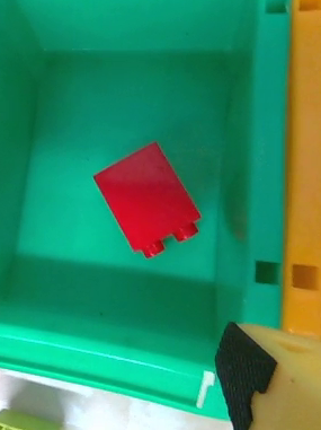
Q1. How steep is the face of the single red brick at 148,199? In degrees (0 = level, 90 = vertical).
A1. 2 deg

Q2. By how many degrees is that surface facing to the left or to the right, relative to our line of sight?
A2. 2 deg to the left

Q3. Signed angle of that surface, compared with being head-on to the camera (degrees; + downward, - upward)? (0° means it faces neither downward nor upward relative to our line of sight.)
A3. -10

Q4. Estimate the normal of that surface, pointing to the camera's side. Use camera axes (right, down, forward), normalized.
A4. x=-0.01, y=-0.13, z=-0.99

